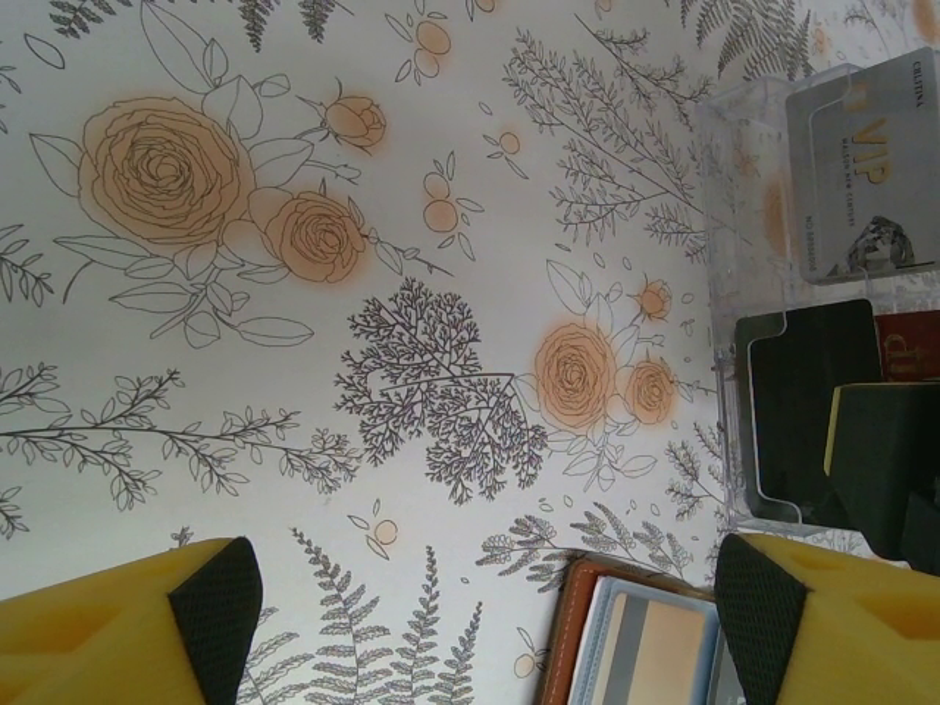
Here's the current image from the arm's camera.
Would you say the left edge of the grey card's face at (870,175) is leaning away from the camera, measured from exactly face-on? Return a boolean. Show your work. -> Normal (right, down, forward): x=-0.70, y=0.08, z=-0.71
Result: True
